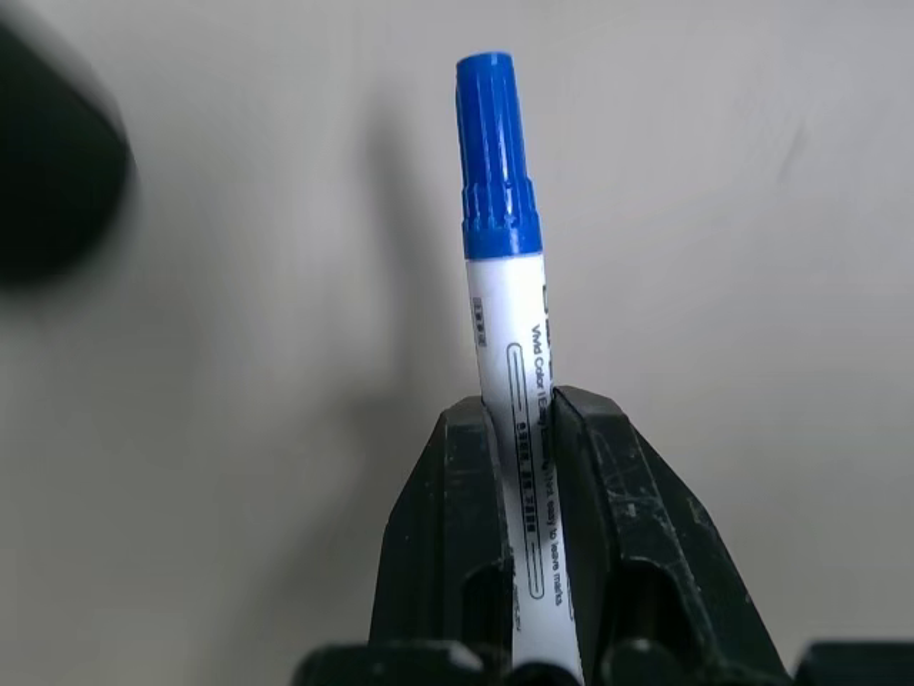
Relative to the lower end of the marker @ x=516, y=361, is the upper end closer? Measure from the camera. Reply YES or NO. YES
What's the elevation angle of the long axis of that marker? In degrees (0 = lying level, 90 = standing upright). 10 degrees.
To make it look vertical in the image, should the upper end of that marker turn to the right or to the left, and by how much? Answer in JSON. {"turn": "right", "degrees": 6}
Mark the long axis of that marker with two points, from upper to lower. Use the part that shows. x=482, y=53 and x=549, y=682
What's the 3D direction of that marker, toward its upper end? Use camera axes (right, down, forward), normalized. [-0.12, -0.99, -0.12]
